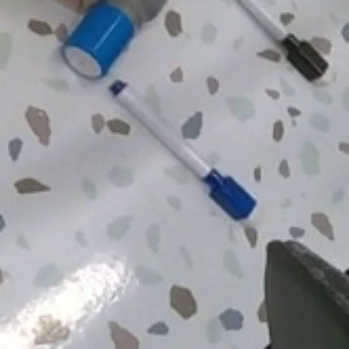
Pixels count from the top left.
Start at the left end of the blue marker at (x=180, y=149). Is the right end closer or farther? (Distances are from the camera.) farther
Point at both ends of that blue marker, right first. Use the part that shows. (x=249, y=214) and (x=112, y=85)
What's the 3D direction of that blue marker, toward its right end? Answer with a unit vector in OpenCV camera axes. x=0.71, y=0.66, z=0.25
